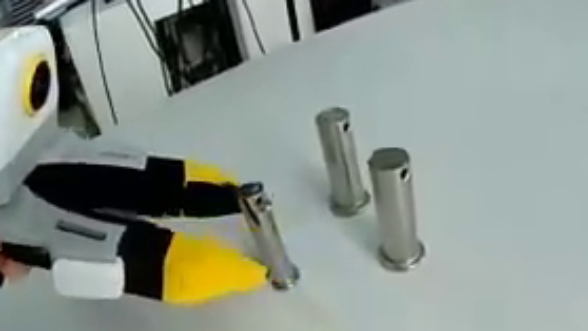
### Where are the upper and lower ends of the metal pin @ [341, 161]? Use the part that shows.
[330, 108] and [353, 215]

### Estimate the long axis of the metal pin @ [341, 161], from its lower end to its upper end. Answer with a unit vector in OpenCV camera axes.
(-0.24, -0.83, -0.51)

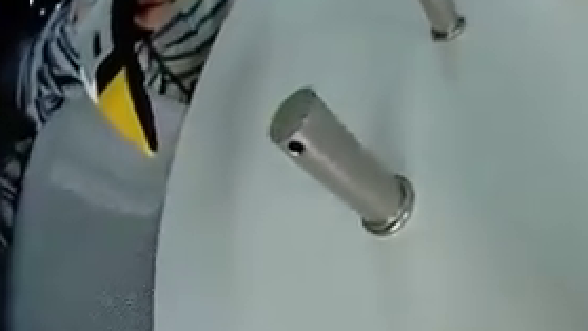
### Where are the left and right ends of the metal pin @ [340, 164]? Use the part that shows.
[281, 103] and [404, 222]

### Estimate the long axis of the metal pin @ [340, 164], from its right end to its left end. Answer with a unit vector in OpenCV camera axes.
(-0.65, -0.49, -0.58)

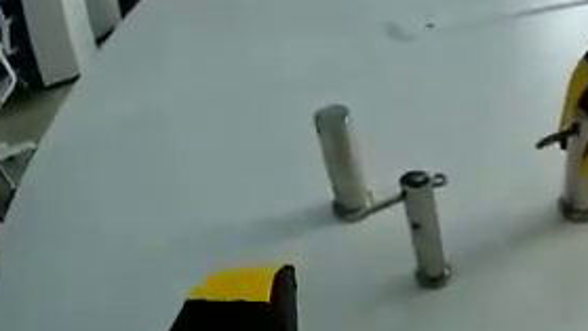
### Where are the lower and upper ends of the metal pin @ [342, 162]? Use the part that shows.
[358, 218] and [328, 106]

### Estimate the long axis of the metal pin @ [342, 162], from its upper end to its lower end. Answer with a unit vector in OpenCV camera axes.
(0.26, 0.80, 0.54)

